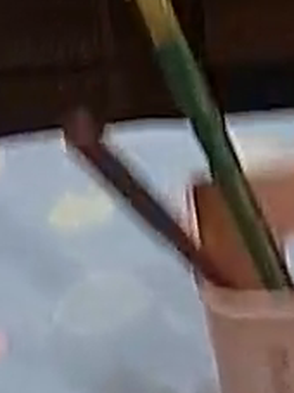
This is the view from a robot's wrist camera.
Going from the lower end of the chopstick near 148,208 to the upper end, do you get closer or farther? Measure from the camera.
Closer.
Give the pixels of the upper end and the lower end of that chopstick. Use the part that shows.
64,118 and 233,297
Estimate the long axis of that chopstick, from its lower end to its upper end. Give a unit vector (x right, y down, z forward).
x=-0.46, y=-0.49, z=-0.74
